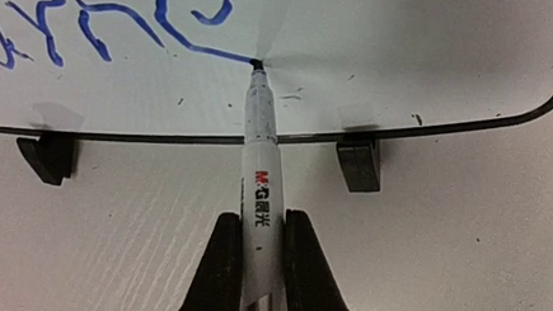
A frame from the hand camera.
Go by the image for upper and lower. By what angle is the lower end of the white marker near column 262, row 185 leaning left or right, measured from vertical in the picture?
right by 2°

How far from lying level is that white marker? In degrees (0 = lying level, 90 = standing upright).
34°

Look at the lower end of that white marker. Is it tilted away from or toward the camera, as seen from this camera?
toward the camera

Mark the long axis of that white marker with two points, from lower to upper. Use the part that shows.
column 265, row 310 and column 259, row 60

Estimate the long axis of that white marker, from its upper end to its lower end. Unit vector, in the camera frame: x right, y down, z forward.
(0.05, 0.76, -0.65)

